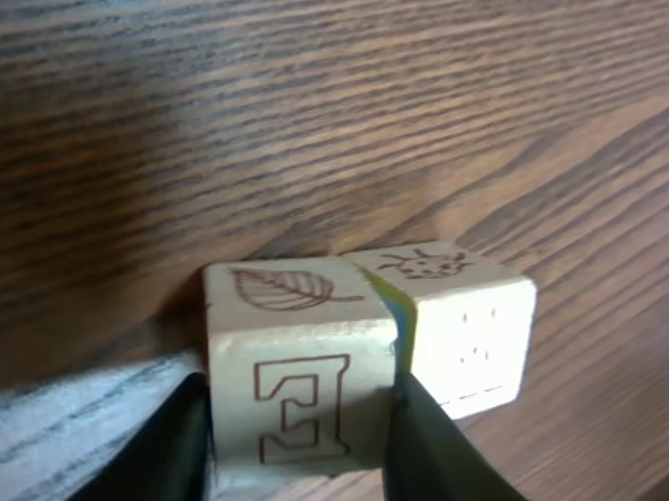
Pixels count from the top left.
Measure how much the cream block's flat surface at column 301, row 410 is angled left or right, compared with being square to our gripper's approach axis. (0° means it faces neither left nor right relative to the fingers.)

8° right

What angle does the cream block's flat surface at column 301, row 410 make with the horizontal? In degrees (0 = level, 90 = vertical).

17°

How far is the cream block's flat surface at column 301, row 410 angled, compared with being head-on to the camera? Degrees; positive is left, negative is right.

-11

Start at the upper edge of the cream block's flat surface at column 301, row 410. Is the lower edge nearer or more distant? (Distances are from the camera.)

More distant

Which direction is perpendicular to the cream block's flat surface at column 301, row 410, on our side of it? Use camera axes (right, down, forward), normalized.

x=0.22, y=0.32, z=-0.92

